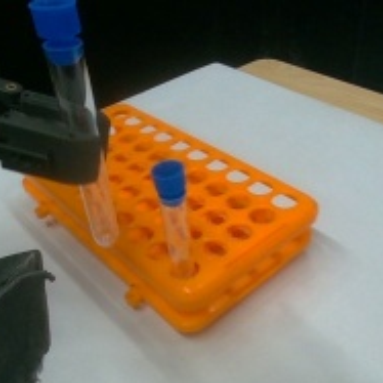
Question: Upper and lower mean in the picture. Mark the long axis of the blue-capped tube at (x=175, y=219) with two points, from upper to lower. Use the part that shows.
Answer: (x=166, y=160) and (x=184, y=278)

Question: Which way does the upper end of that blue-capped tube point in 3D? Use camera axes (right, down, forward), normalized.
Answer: [-0.08, -0.77, -0.64]

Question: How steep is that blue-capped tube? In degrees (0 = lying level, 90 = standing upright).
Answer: 86 degrees

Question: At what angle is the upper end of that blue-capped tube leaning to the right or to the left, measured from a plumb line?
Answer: right by 1 degree

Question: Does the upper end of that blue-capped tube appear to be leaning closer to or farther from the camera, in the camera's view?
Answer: closer

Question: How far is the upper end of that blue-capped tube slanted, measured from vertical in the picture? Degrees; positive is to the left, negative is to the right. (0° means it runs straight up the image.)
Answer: 8

